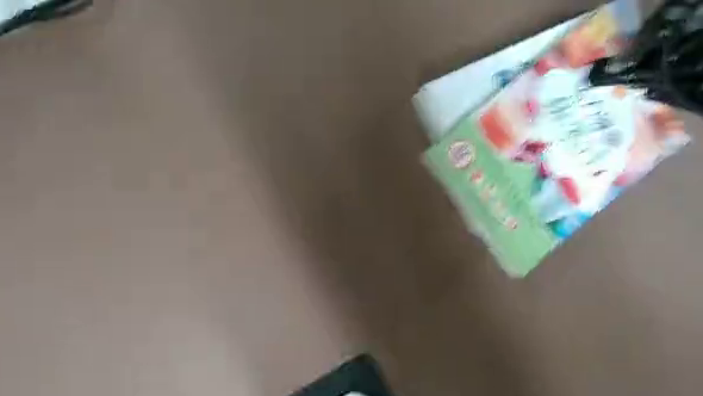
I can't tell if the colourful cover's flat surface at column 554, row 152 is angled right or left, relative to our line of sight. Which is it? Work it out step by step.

Normal (right, down, forward): x=0.14, y=-0.05, z=-0.99
Result: Right

